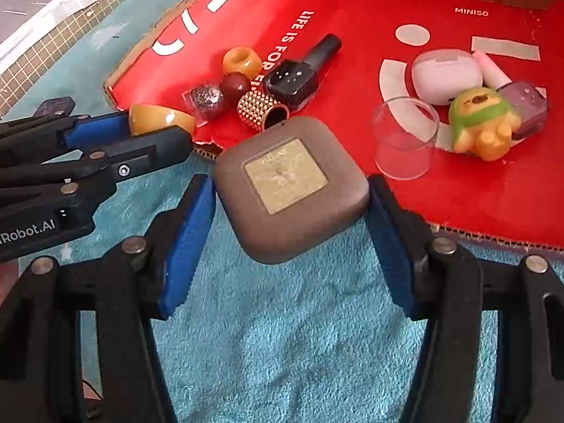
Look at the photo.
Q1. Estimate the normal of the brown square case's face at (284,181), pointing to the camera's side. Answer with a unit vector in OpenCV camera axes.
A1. [-0.14, -0.36, -0.92]

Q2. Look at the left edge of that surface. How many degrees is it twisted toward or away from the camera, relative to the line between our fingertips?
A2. 8 degrees away.

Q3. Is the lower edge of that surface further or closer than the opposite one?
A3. Closer.

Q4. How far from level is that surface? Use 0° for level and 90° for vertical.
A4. 9 degrees.

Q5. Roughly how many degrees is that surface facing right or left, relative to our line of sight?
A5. 9 degrees left.

